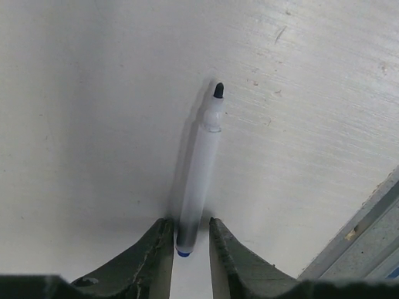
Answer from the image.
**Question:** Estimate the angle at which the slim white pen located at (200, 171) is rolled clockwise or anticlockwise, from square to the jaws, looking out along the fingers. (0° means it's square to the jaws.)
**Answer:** Clockwise by 10°.

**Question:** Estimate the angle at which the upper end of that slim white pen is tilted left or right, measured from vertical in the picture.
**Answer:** Right by 13°.

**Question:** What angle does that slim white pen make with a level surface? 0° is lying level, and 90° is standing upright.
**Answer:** 1°.

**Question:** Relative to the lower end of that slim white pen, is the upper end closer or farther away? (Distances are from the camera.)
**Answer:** Closer.

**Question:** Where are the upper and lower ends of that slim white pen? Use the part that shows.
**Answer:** (220, 82) and (181, 256)

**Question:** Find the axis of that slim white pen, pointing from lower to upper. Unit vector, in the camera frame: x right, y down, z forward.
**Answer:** x=0.18, y=-0.87, z=-0.46

